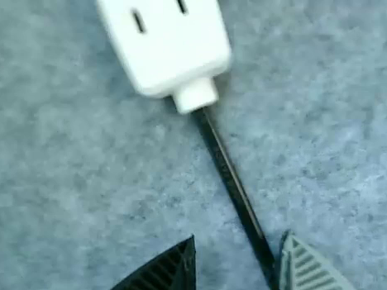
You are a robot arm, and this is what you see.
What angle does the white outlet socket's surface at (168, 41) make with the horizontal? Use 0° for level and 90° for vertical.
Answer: 8 degrees.
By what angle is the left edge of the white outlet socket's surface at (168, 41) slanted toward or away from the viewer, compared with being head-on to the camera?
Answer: Away by 7 degrees.
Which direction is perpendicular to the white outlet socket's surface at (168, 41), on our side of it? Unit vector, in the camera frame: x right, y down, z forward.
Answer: (-0.07, 0.02, -1.00)
